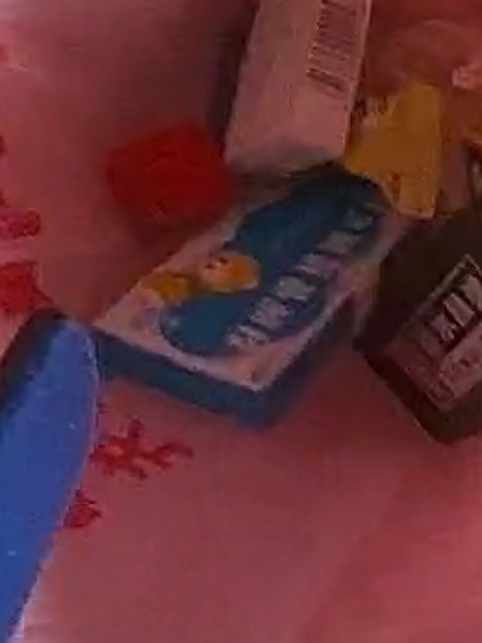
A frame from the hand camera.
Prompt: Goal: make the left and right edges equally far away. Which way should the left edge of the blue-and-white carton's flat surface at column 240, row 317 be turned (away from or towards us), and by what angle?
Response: turn it towards us by 11°

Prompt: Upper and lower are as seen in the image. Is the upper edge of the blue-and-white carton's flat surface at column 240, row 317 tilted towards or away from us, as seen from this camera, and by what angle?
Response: away by 42°

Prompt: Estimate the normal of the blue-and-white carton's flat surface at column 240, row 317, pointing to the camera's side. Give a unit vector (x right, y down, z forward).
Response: x=-0.14, y=-0.66, z=-0.73

